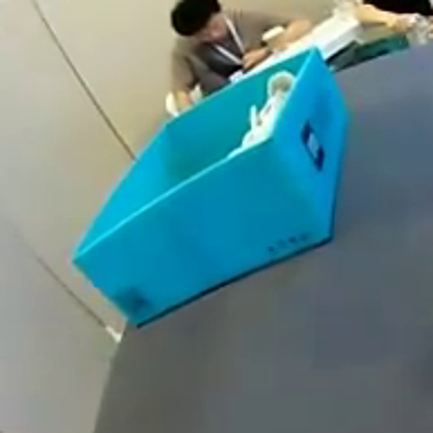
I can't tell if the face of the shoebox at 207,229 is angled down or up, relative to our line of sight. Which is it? down
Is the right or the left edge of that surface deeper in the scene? the left edge
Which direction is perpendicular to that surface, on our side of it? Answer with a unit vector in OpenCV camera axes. [-0.20, 0.58, -0.79]
